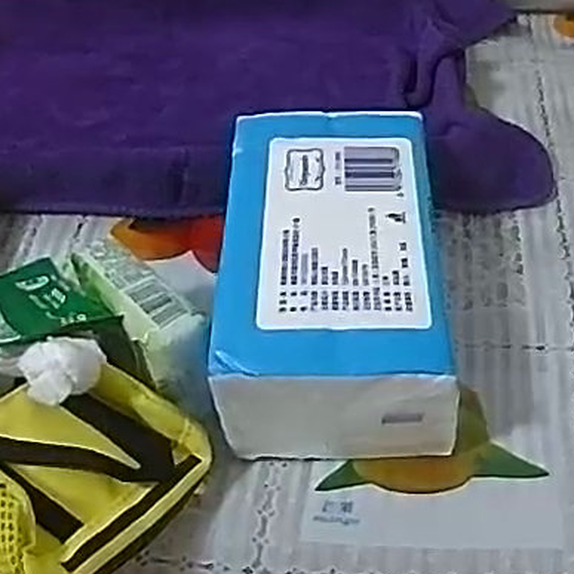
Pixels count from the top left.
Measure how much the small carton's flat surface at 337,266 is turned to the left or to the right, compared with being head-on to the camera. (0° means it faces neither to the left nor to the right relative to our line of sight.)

1 degree left

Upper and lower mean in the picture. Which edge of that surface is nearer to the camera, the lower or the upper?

lower

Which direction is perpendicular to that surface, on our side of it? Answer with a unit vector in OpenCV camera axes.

[-0.05, -0.68, -0.73]

